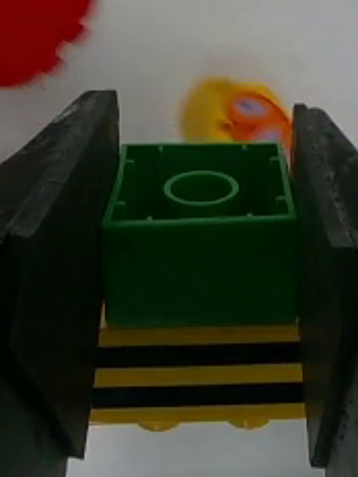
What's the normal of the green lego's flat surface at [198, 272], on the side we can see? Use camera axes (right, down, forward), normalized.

x=-0.05, y=0.50, z=-0.86

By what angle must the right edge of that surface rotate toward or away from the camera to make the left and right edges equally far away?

turn it 2 deg away from the camera

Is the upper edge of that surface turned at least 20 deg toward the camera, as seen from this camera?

yep

